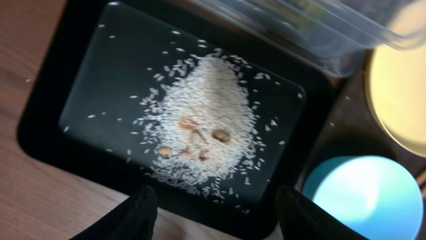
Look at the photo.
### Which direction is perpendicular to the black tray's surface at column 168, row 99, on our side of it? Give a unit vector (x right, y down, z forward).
x=0.05, y=0.07, z=-1.00

